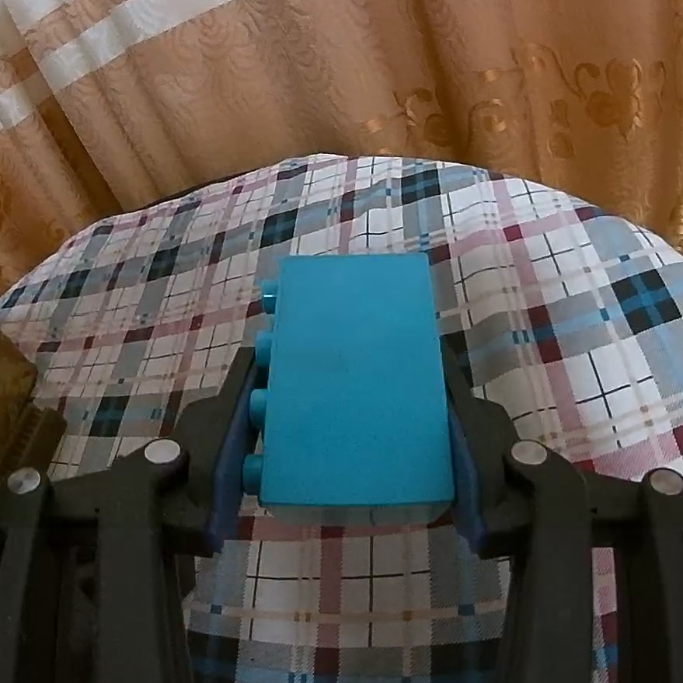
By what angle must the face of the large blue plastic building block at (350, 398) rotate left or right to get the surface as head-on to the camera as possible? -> Turn it right by 2°
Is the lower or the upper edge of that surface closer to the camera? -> Lower
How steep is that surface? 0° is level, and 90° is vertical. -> 21°
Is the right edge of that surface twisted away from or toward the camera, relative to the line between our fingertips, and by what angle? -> Toward by 3°
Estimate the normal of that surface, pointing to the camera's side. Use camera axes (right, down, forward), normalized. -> x=-0.05, y=-0.47, z=-0.88
